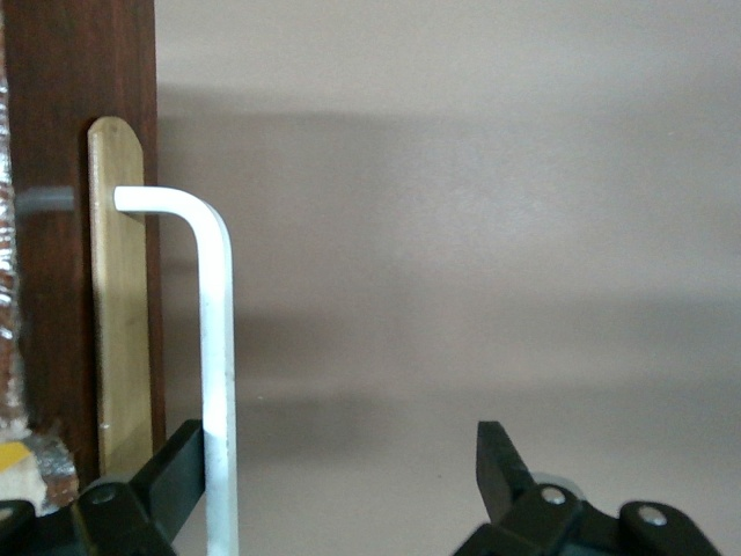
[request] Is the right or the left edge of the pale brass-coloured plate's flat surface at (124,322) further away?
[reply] the right edge
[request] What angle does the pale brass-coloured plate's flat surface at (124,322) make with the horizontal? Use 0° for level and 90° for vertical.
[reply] 84 deg
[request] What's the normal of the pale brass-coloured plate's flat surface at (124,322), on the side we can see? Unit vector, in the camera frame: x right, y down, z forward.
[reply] (1.00, 0.00, -0.10)
